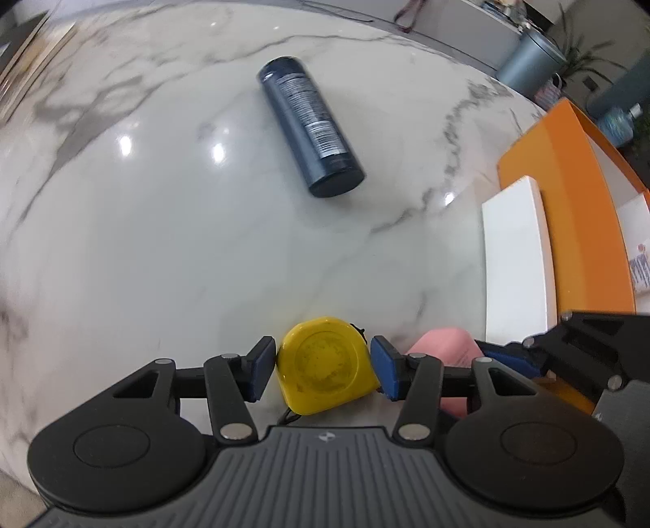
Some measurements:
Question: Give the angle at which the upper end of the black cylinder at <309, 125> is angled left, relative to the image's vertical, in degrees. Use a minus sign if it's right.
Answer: 28

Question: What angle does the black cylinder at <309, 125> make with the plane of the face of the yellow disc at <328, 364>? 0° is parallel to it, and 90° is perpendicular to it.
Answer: 3 degrees

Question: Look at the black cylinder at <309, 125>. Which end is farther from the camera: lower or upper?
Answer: upper

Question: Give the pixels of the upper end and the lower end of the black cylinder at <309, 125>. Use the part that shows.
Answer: <273, 59> and <343, 193>

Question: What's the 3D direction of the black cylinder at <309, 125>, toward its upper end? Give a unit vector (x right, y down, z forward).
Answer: [-0.37, -0.90, 0.24]

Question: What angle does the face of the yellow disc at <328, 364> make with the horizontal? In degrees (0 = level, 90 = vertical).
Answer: 15 degrees

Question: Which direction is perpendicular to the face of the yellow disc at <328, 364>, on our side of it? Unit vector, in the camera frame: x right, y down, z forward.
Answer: [0.00, -0.20, -0.98]

